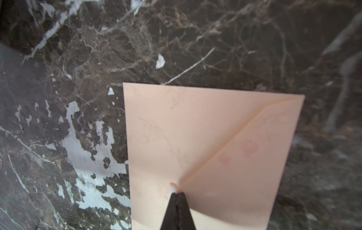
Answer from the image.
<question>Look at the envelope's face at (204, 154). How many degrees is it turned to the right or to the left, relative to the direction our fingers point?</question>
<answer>left by 23 degrees</answer>
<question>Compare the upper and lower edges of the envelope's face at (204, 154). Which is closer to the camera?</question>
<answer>upper</answer>
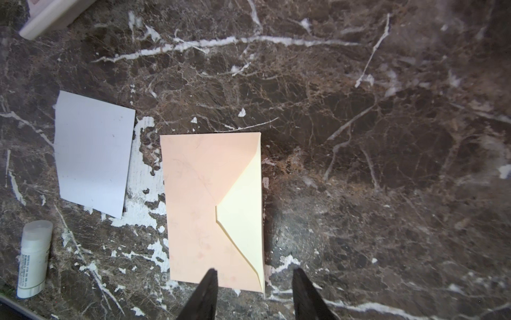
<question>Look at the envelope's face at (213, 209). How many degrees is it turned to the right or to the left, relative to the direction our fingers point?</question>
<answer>left by 13 degrees</answer>
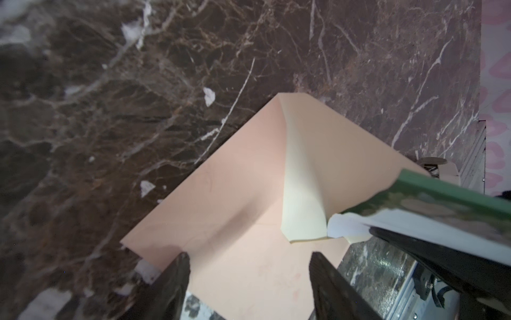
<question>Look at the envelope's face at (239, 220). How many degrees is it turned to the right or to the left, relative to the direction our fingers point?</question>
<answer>right by 29 degrees</answer>
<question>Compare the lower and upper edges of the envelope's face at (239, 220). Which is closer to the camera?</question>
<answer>upper</answer>
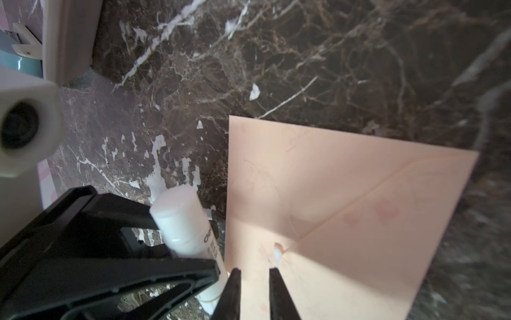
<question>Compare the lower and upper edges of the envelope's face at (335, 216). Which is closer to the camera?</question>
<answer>upper</answer>
